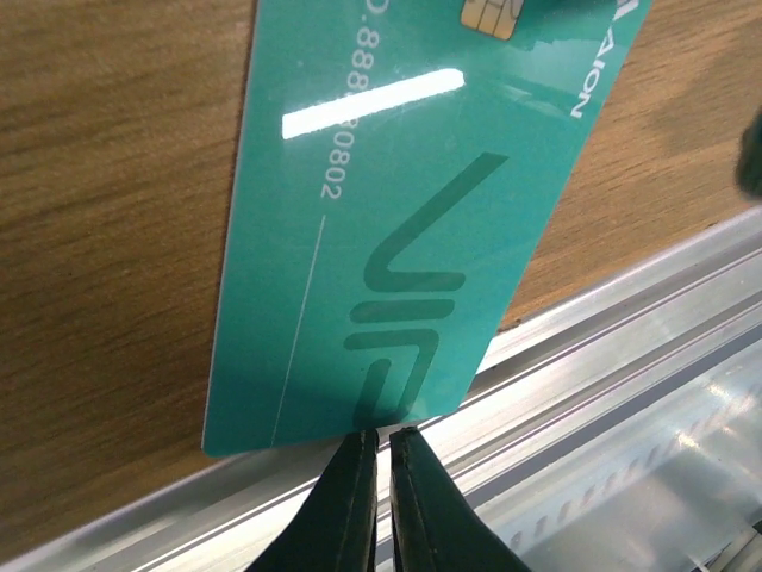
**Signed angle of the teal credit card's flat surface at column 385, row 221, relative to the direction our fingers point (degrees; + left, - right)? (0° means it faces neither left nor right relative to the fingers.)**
-26

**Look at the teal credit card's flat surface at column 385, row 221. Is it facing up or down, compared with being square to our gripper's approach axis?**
down

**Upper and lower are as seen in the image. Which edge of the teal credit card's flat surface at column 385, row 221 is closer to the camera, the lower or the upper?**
upper

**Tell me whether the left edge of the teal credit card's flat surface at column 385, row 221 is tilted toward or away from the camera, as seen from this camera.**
toward

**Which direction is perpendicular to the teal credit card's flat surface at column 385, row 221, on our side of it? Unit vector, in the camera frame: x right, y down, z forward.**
[0.43, 0.54, -0.72]

